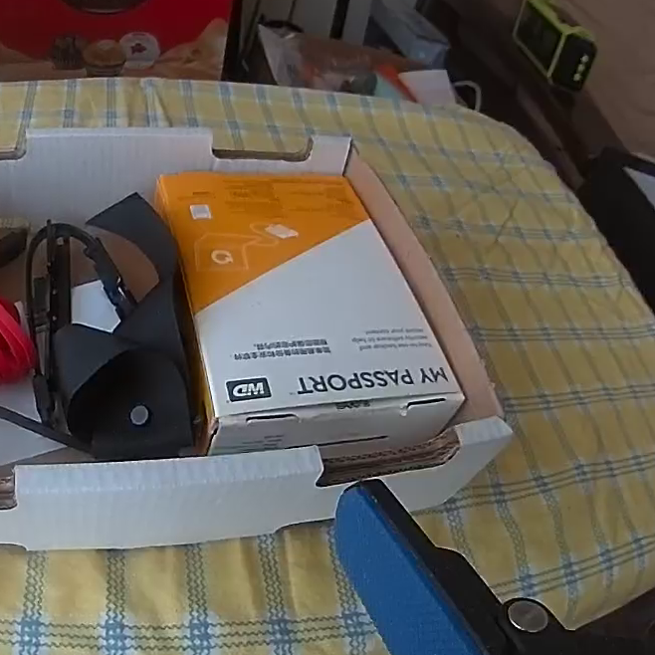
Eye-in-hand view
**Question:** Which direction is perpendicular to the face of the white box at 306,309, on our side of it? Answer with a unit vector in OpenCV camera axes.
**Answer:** (0.29, -0.67, -0.69)

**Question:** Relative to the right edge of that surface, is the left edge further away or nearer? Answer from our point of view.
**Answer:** nearer

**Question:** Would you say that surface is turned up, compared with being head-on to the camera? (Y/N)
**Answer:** Y

